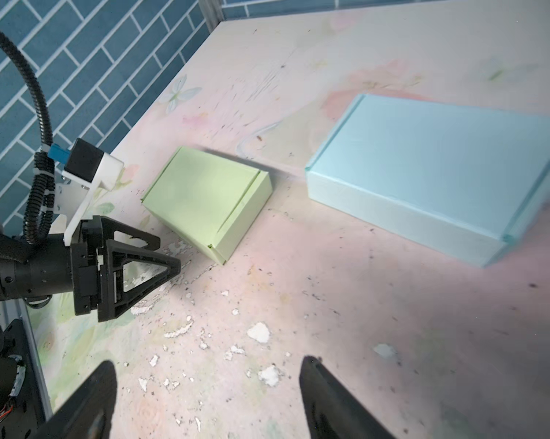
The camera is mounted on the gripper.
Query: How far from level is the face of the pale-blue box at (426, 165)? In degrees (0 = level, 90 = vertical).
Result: 1 degree
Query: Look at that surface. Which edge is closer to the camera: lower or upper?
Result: Lower
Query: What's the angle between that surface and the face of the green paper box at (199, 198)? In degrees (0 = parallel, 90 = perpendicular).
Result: 1 degree
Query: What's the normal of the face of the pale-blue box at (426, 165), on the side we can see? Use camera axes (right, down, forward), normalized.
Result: x=-0.23, y=-0.49, z=-0.84
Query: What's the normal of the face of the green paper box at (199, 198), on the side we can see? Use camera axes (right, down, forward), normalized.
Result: x=-0.23, y=-0.49, z=-0.84
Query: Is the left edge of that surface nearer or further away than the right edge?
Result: Further away
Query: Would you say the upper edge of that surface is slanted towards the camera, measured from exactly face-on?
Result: No
